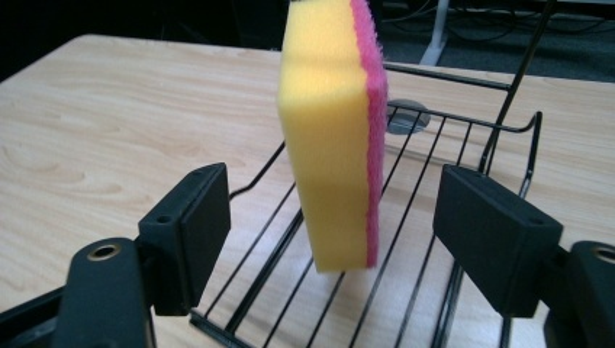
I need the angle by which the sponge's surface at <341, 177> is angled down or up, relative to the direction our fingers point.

down by 29°

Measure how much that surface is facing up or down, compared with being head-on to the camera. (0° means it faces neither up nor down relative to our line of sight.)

down by 48°

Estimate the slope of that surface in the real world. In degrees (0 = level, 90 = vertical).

88°

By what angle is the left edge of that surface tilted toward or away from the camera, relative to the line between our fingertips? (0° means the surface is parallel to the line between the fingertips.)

toward by 1°

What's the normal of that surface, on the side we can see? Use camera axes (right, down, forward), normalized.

x=0.02, y=0.74, z=-0.68

